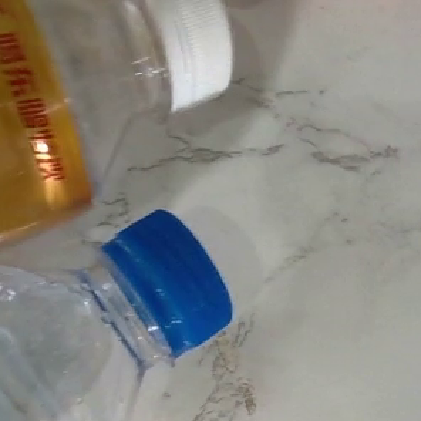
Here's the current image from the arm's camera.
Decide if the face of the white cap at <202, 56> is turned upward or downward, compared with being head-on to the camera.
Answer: down
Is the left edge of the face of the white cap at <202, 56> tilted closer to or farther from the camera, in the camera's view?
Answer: closer
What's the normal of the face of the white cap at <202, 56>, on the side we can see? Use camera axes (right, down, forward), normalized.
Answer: x=0.40, y=0.47, z=-0.79
